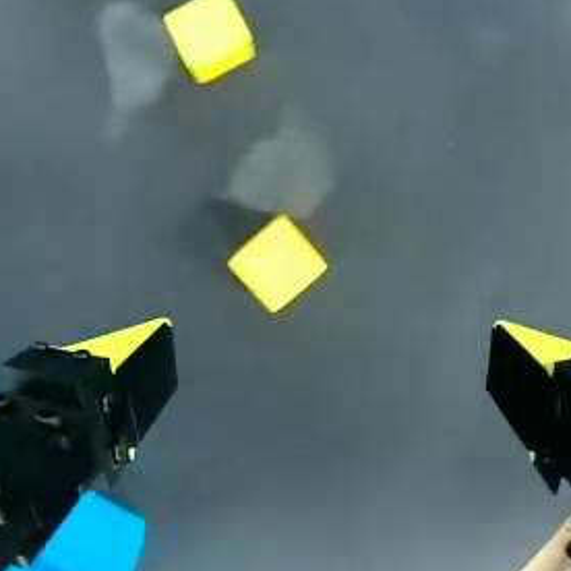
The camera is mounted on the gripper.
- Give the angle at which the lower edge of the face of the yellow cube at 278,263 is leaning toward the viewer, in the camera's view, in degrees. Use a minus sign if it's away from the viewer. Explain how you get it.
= Normal (right, down, forward): (0.04, 0.17, -0.98)
Result: -7
